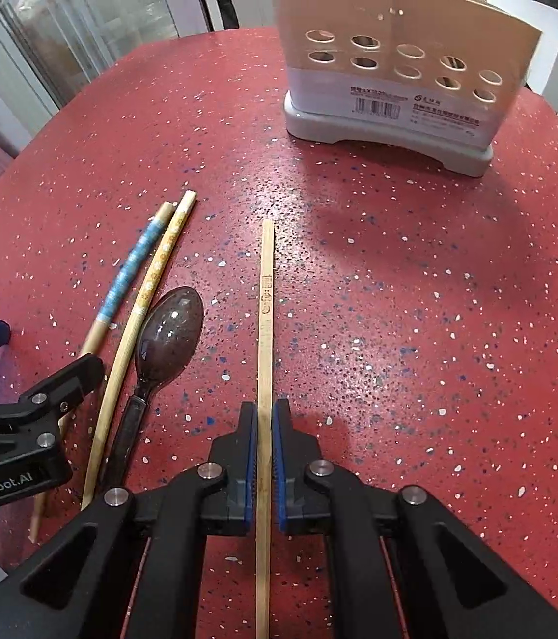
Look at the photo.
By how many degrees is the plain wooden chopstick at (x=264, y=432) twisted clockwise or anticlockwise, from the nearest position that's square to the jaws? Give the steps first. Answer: Ends: upper (x=266, y=218); lower (x=262, y=638)
Axis, lower to upper (right, down, forward): x=-0.01, y=-0.94, z=0.35
Fingers: x=-0.06, y=-0.20, z=0.98
Result: 1° clockwise
